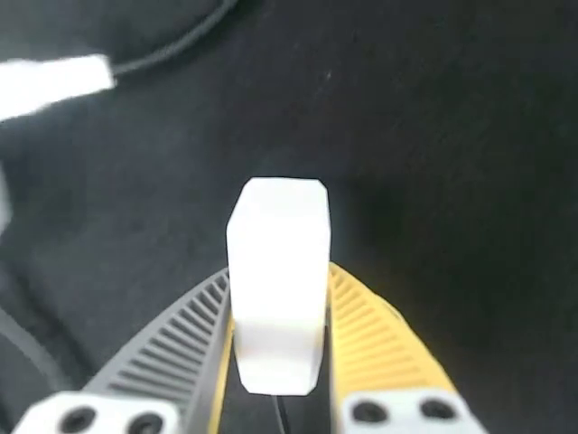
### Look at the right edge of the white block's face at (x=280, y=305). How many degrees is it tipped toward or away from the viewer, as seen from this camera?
6° toward the viewer

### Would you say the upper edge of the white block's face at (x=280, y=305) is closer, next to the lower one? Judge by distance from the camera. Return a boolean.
true

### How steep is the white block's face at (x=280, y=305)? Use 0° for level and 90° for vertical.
6°

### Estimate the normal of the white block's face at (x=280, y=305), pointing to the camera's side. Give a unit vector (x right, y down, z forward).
[-0.07, 0.46, -0.89]

